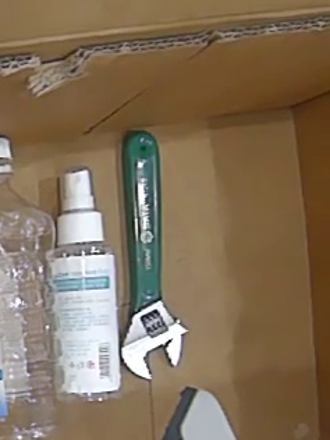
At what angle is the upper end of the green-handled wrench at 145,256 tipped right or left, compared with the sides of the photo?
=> Left by 4 degrees
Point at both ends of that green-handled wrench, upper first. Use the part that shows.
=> 137,131 and 152,377
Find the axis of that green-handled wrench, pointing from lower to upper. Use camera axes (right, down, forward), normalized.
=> [-0.09, -1.00, 0.03]
